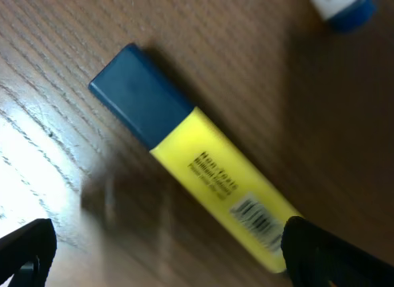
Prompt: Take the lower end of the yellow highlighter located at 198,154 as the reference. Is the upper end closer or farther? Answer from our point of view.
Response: Closer

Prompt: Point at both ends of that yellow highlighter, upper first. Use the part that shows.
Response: 109,62 and 296,259

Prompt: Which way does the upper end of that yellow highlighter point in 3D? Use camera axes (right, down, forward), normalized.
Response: [-0.66, -0.71, -0.24]

